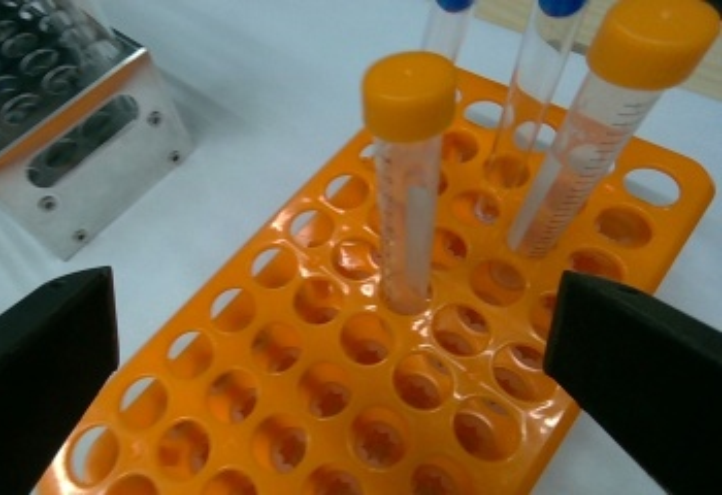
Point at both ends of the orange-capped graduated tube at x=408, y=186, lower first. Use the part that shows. x=407, y=312 and x=408, y=52
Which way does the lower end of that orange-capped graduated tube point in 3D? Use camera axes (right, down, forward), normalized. x=0.08, y=0.59, z=0.80
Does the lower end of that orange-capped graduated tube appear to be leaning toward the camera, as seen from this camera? No.
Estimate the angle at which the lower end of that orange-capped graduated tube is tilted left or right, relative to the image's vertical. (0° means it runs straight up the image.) 0°.
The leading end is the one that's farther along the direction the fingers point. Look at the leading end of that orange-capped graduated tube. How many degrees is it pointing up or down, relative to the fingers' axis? 55° down.
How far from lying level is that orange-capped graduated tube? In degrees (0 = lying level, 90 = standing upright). 82°.
